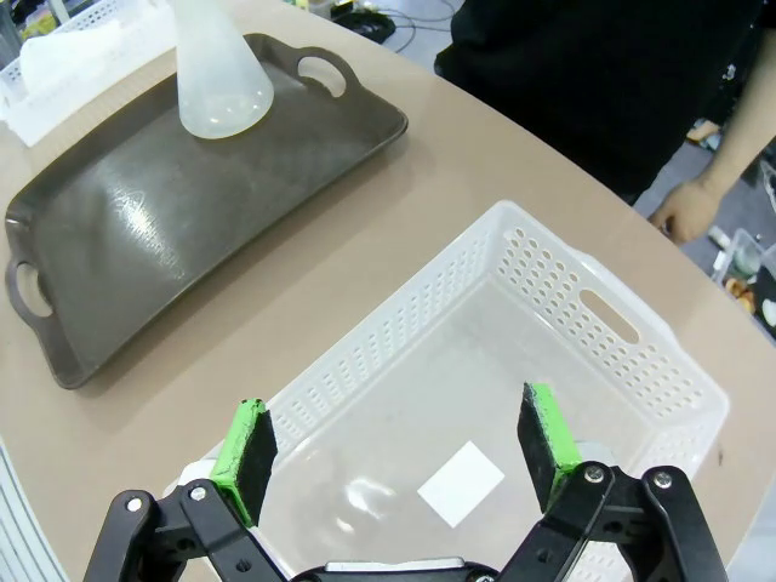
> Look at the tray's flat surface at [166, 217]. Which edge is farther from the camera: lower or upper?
the upper edge
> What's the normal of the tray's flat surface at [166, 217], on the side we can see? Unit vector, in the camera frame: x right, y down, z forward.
x=0.00, y=-0.44, z=-0.90
